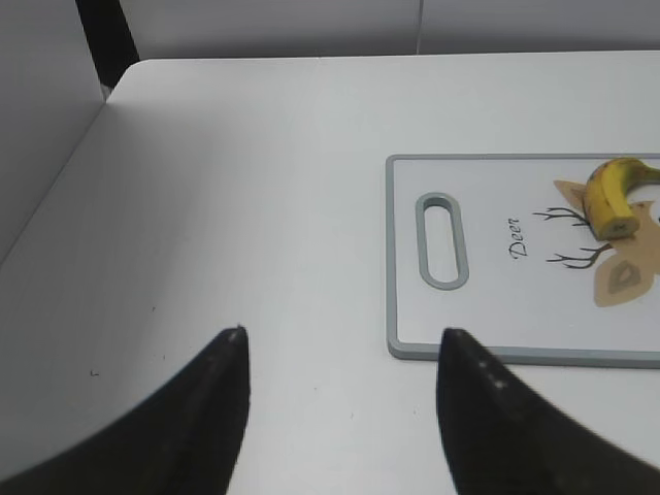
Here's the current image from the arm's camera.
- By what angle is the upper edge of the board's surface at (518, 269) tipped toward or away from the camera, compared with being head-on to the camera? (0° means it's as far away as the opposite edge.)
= 38 deg away from the camera.
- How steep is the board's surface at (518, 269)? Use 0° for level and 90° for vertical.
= 0 deg.
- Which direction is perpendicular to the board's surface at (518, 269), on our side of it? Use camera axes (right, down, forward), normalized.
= x=-0.07, y=-0.64, z=-0.77
